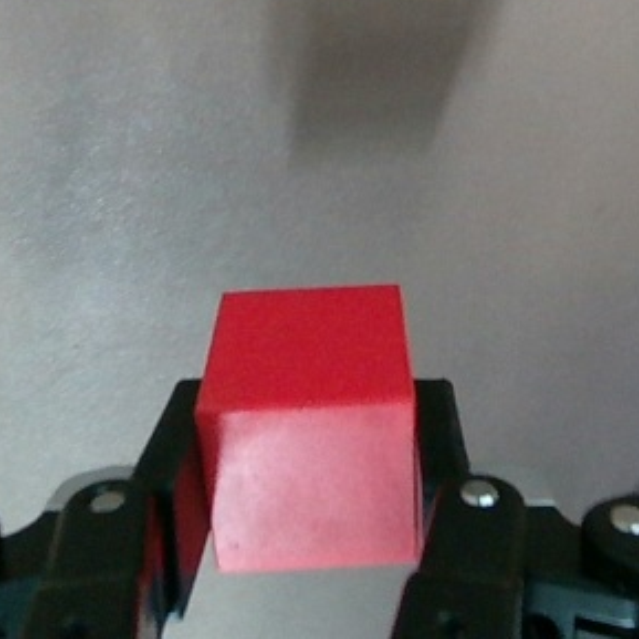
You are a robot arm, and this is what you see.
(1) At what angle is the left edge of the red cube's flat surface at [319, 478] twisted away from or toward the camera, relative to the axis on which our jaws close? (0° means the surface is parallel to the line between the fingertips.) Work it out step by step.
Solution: Normal (right, down, forward): x=-0.05, y=0.48, z=-0.87
Line between the fingertips: x=1.00, y=-0.01, z=-0.05
Result: 0 deg
